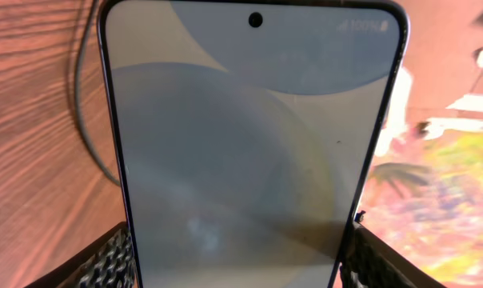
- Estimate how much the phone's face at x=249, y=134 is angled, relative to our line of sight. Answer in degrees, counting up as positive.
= -21
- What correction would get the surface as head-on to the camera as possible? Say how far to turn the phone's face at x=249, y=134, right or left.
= turn it 3 deg left
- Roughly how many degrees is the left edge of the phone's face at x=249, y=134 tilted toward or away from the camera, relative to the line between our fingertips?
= 1 deg away from the camera
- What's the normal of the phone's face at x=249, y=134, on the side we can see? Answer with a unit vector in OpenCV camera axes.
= (0.03, 0.39, -0.92)
